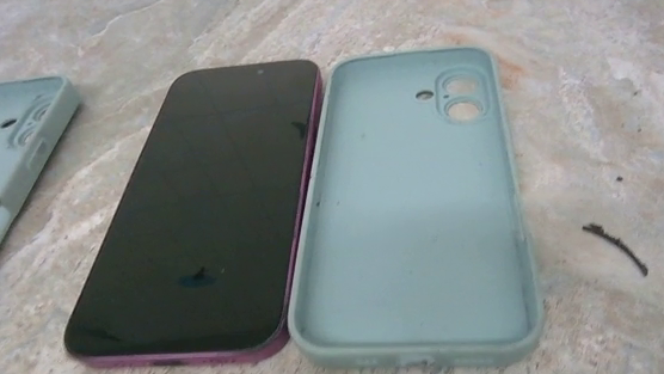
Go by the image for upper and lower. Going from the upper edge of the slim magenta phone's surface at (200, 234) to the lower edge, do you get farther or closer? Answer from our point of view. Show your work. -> Normal (right, down, forward): [-0.18, -0.68, -0.71]
Result: Closer.
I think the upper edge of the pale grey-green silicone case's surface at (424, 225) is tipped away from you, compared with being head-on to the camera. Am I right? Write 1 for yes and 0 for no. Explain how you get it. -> Normal (right, down, forward): [-0.17, -0.70, -0.70]
Result: 1
